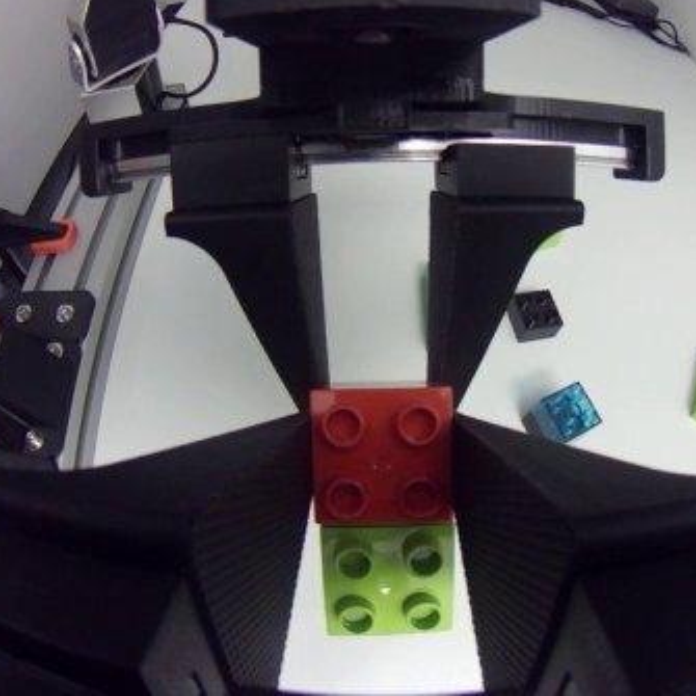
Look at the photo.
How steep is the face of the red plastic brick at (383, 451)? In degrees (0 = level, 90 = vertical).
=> 25 deg.
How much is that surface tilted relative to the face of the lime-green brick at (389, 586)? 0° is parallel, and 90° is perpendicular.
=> 6 deg.
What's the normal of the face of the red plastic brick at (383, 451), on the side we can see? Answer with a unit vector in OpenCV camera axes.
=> [-0.11, -0.07, -0.99]
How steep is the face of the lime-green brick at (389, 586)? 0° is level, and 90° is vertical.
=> 22 deg.
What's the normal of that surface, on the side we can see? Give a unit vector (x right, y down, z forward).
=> [-0.02, -0.10, -1.00]
